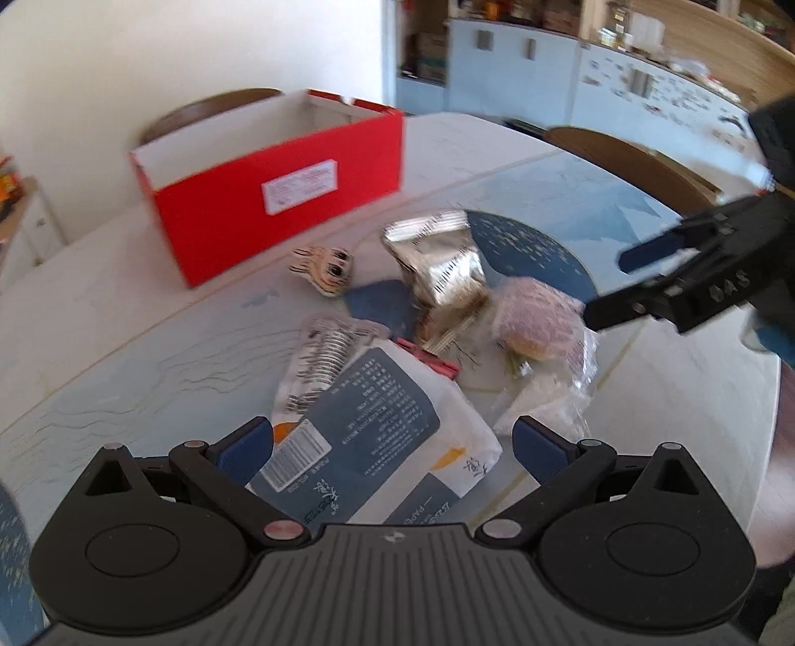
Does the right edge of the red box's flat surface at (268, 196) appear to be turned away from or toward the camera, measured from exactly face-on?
away
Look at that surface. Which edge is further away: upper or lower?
lower
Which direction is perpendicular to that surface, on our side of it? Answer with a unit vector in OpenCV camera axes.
x=0.66, y=0.59, z=-0.46
